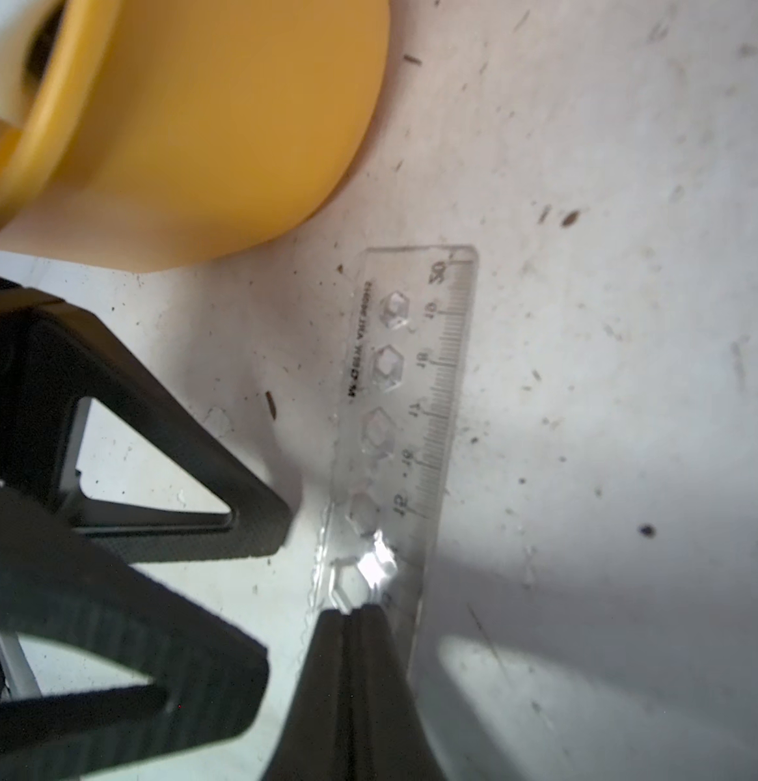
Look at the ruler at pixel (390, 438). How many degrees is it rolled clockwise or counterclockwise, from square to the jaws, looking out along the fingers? clockwise by 9 deg
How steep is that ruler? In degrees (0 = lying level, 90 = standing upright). 0 deg
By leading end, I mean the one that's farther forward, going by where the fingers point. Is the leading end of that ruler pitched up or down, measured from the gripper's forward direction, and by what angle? up by 67 deg
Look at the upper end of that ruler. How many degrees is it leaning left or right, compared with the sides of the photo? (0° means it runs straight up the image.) right by 9 deg
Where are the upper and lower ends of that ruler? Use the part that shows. (421, 240) and (357, 654)
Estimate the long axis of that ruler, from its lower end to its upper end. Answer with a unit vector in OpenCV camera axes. x=0.16, y=-0.98, z=-0.07
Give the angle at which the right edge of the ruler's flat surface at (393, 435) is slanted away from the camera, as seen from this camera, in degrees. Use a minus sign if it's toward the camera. -34
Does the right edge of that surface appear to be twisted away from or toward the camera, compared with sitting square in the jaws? toward
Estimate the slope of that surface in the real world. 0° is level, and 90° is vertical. 0 deg
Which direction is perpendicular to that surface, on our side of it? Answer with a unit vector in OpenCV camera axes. x=-0.59, y=-0.04, z=-0.81
